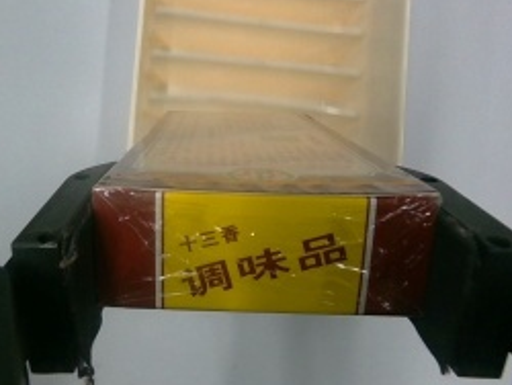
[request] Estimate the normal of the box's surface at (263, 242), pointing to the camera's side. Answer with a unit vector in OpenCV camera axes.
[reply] [0.08, 0.31, -0.95]
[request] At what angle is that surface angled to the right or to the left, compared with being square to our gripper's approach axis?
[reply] Left by 2°.
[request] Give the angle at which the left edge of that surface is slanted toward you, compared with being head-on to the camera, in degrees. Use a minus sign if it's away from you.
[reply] 6
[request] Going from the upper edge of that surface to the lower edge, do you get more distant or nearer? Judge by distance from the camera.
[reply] More distant.
